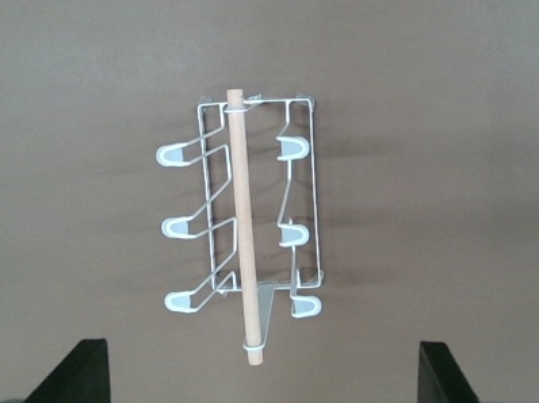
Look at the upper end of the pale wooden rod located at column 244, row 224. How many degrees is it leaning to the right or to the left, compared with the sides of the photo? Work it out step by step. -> Ends: upper column 234, row 89; lower column 255, row 365
Result: 4 degrees left
